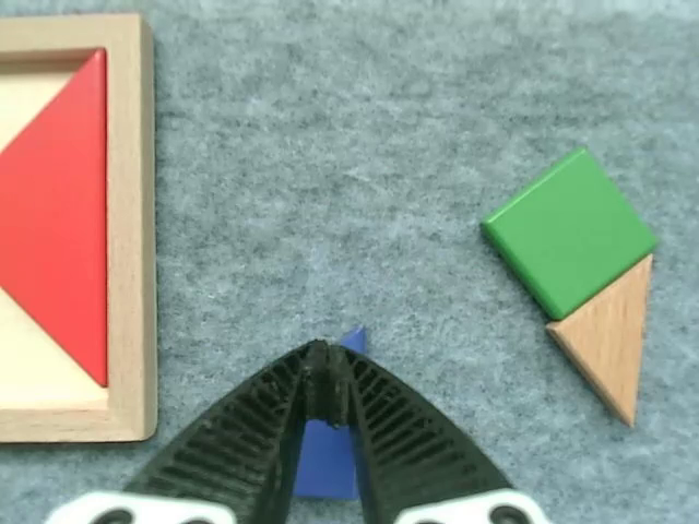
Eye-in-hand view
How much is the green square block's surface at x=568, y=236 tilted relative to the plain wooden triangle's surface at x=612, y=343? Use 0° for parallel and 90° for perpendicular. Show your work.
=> Normal (right, down, forward): [-0.02, -0.03, -1.00]
Other normal: [-0.01, -0.03, -1.00]
Result: 1 degree
